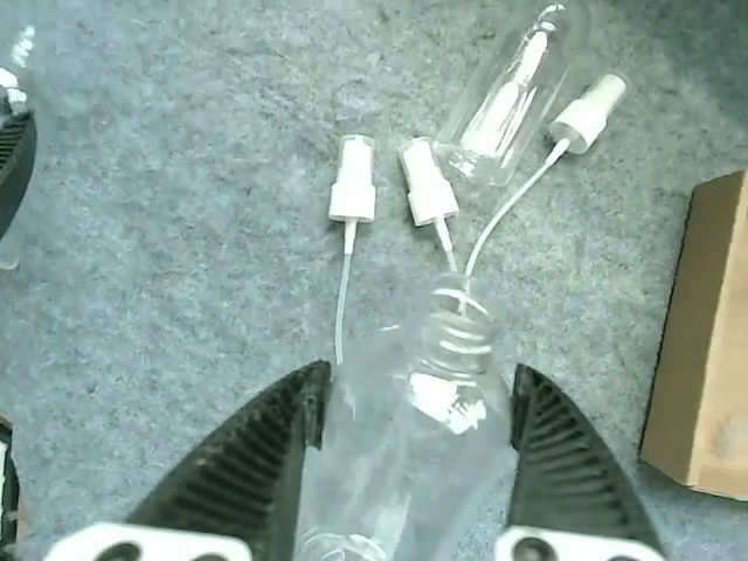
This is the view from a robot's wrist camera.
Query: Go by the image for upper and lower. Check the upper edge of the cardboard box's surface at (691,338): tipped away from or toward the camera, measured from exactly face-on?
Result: away from the camera
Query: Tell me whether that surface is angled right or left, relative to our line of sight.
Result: left
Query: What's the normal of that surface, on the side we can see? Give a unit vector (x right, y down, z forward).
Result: [-0.98, -0.21, -0.02]
